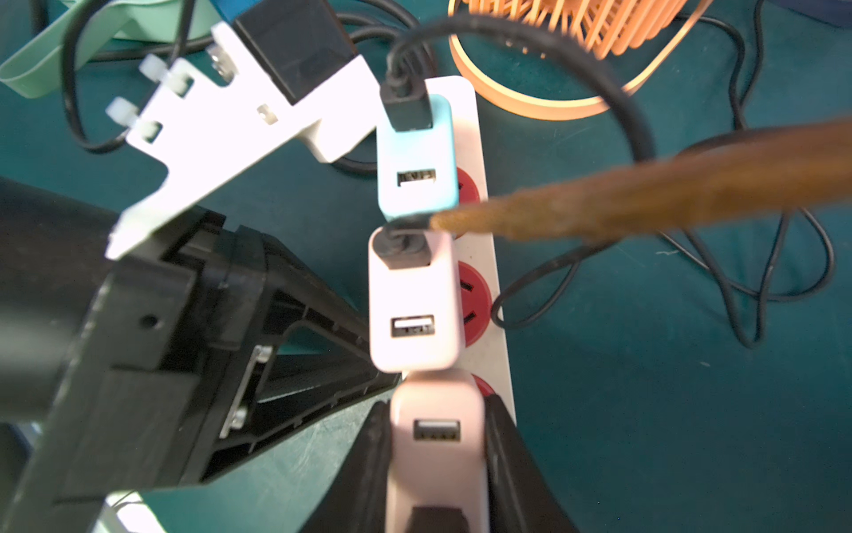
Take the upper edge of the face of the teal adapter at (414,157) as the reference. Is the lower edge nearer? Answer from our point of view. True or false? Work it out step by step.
Normal (right, down, forward): (-0.04, -0.16, -0.99)
Result: true
